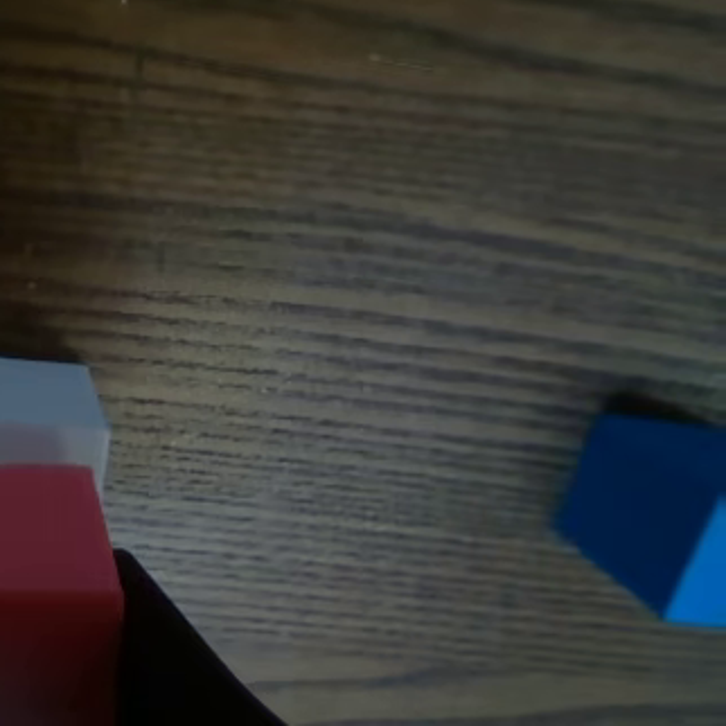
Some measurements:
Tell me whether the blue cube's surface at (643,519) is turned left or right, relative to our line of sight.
Left
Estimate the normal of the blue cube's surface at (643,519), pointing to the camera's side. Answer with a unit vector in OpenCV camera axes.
[-0.86, -0.12, -0.50]
